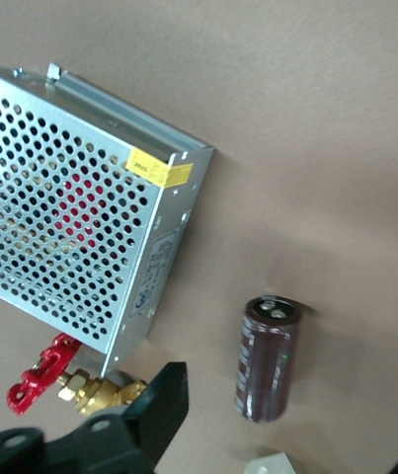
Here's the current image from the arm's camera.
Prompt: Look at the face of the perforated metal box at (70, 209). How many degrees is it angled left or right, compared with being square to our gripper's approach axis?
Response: left by 12 deg

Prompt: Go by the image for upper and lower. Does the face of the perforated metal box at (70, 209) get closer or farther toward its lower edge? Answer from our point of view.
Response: farther

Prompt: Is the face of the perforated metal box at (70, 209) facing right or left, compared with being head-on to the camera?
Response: left

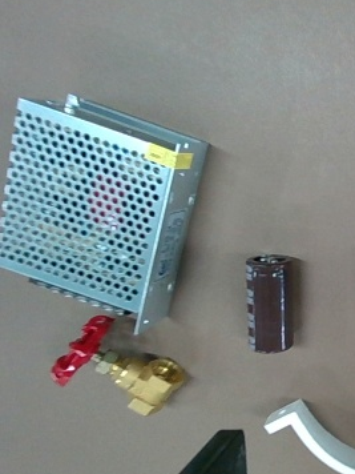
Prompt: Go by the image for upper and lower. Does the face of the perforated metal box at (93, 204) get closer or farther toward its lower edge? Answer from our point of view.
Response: farther

